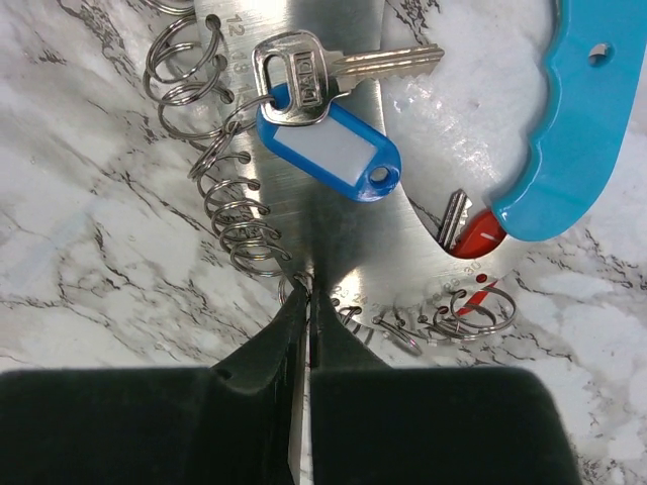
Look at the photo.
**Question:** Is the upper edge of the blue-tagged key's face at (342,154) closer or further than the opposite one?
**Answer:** Closer

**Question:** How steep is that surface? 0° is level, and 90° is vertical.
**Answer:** 5°

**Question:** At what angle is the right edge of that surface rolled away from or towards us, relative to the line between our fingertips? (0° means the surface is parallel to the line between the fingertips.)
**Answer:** 1° away

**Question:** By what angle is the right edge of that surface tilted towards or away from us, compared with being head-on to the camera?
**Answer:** 3° away

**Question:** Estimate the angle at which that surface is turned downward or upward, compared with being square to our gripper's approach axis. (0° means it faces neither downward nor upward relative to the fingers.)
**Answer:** 25° up

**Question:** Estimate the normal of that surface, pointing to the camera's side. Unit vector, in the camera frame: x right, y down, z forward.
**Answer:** (0.01, 0.42, -0.91)

